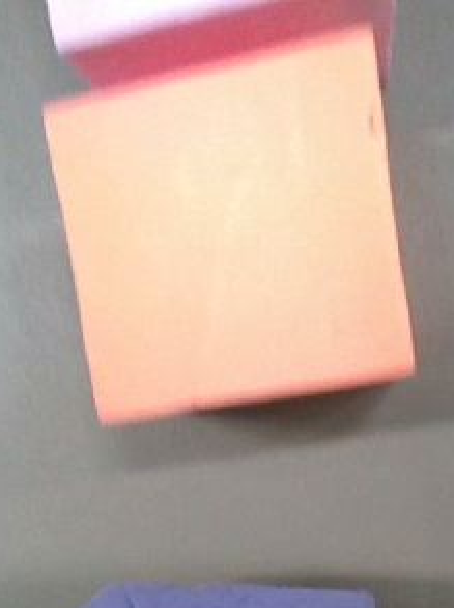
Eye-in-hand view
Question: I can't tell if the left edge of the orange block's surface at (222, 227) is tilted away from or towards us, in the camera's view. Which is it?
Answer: Away

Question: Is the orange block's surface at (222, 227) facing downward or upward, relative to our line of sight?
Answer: Up

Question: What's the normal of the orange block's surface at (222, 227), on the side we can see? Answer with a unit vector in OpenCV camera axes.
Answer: x=-0.17, y=-0.09, z=-0.98

